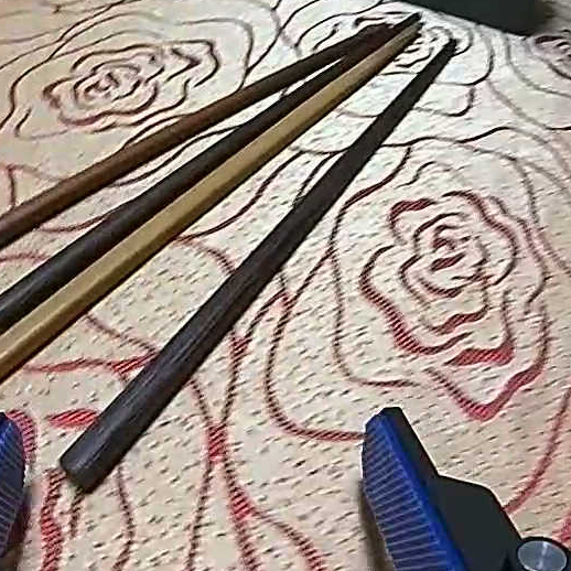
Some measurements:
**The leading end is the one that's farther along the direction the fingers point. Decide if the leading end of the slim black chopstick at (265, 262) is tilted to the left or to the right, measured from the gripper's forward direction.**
Right

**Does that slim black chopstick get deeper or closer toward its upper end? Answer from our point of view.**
Deeper

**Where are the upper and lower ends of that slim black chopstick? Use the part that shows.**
(455, 40) and (68, 480)

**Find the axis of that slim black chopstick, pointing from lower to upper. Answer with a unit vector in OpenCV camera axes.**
(0.48, -0.58, 0.66)

